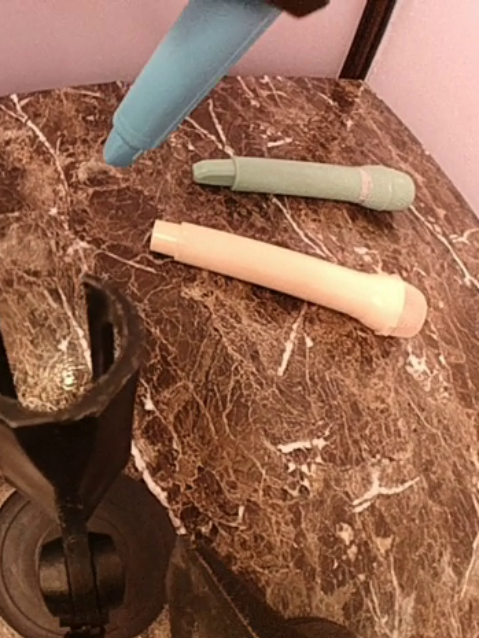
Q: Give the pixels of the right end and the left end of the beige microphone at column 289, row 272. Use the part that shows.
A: column 425, row 318 and column 152, row 233
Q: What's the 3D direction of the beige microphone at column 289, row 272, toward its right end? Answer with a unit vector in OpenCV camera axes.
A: [0.95, 0.27, 0.13]
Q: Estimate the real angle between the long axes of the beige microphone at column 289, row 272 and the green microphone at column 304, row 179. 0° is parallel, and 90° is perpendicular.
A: 18°
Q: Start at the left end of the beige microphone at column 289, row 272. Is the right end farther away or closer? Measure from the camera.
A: Farther away
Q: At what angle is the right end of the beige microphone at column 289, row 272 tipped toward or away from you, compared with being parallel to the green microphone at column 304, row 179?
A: Toward by 11°
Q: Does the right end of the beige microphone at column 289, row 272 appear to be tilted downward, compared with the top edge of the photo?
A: Yes
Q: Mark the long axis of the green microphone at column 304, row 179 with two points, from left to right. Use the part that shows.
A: column 194, row 172 and column 415, row 192
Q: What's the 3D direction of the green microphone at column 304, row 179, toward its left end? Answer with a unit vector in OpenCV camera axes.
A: [-0.96, -0.01, -0.29]
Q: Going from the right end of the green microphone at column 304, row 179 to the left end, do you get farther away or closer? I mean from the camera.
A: Closer
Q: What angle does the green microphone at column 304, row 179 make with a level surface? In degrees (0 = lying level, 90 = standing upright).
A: 5°
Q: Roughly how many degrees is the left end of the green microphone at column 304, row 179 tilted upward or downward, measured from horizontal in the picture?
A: Up by 5°
